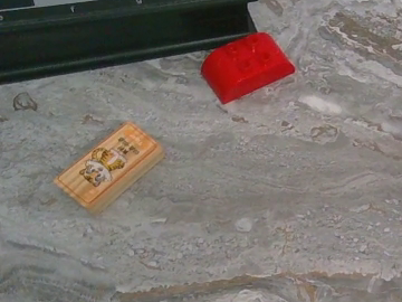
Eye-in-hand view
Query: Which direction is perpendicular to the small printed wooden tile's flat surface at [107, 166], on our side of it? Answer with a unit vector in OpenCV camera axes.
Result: (-0.09, -0.47, -0.88)
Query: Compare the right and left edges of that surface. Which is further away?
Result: Left
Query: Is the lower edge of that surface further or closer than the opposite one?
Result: Closer
